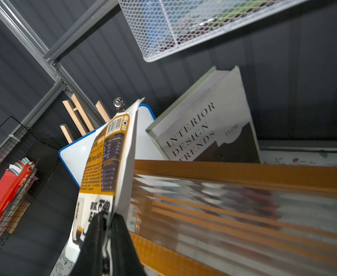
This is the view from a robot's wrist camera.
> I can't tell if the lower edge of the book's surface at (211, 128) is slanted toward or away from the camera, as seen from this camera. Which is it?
away
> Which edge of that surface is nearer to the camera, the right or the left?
left
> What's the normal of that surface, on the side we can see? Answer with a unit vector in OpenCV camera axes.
(0.52, 0.39, -0.76)
